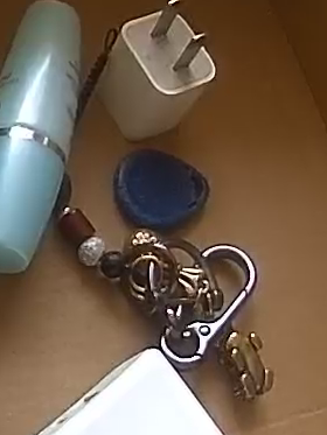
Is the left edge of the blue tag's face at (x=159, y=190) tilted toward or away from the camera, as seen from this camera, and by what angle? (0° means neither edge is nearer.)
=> 27° toward
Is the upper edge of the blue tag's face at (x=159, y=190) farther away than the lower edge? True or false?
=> True
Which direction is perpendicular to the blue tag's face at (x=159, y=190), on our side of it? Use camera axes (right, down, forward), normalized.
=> x=0.42, y=-0.41, z=-0.81
